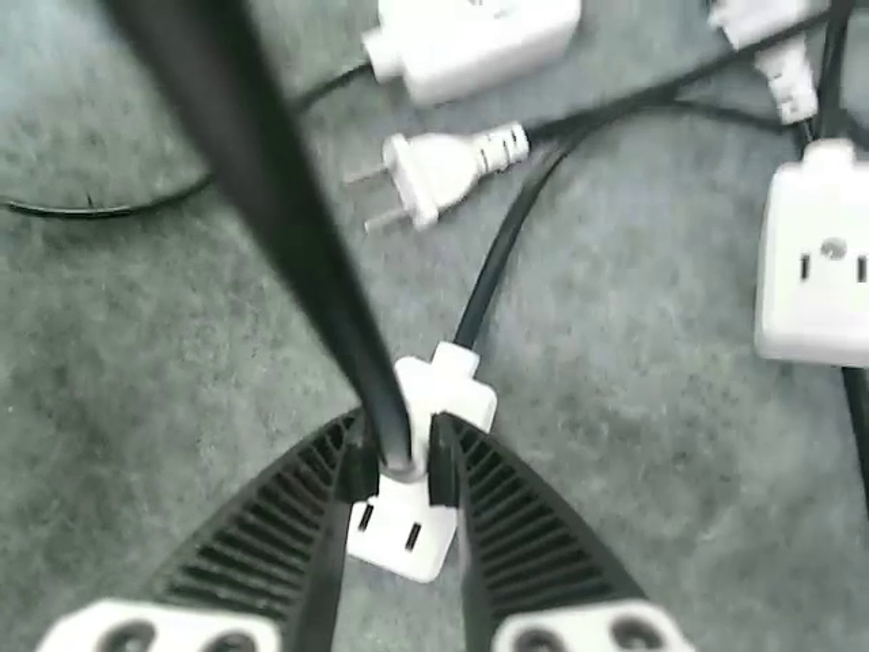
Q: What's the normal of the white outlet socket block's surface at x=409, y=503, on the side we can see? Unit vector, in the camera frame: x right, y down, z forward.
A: [0.05, -0.07, -1.00]
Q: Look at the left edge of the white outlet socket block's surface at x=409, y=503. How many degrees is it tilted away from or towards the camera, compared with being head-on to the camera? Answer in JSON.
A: {"direction": "towards", "degrees": 1}
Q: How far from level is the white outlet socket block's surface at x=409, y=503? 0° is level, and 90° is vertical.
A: 3 degrees
